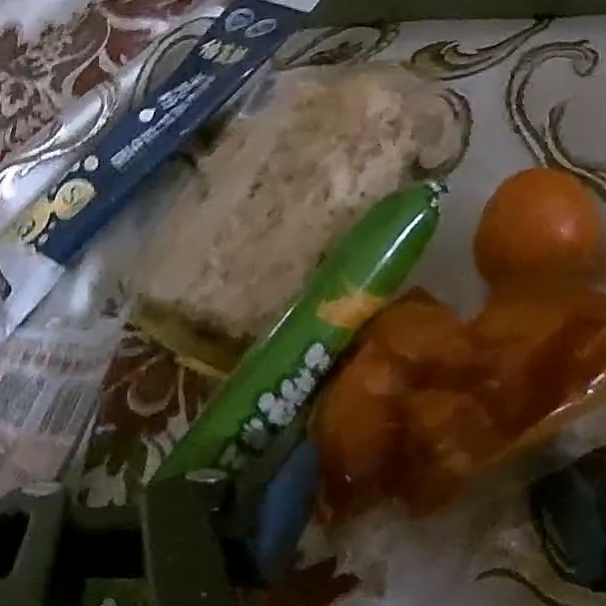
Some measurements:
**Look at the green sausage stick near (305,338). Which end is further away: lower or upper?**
upper

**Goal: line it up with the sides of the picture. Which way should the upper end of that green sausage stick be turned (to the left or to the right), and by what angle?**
turn it left by 39 degrees

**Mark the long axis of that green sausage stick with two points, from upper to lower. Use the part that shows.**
(435,181) and (178,495)

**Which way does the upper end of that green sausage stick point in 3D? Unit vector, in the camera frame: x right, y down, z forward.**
[0.63, -0.75, 0.20]

